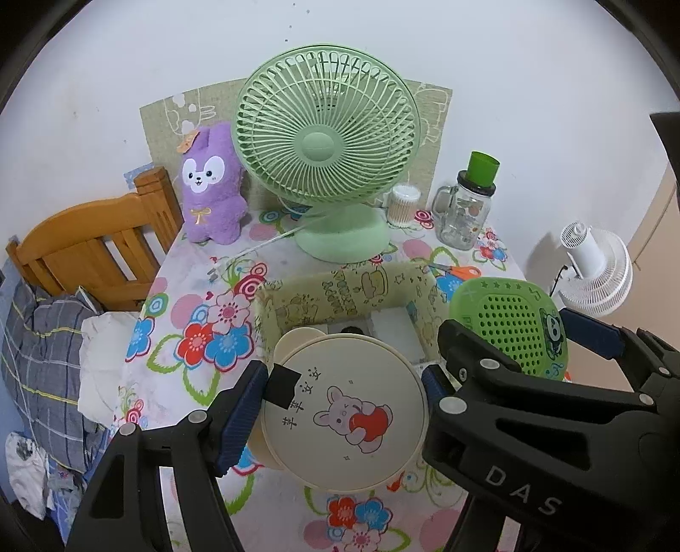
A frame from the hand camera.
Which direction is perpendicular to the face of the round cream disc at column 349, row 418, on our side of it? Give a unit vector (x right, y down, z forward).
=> x=0.02, y=-0.51, z=-0.86
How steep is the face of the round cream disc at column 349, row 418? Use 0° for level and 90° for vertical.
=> 12°
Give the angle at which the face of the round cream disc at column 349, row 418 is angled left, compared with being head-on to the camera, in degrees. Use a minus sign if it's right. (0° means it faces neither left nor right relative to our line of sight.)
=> -3
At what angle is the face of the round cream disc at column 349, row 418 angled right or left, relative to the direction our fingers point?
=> right by 1°
